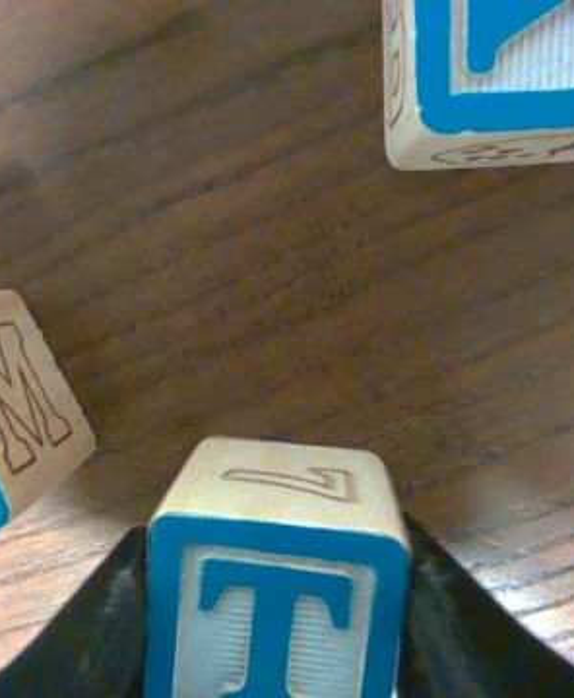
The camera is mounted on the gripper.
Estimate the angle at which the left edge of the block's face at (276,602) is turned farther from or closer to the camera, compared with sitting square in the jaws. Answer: 3 degrees farther from the camera
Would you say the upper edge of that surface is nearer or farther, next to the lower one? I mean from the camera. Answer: nearer
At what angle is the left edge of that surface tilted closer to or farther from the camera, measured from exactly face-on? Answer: 1 degree farther from the camera
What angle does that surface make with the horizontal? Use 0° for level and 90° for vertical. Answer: 4 degrees
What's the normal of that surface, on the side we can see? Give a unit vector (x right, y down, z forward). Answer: x=0.00, y=0.09, z=-1.00
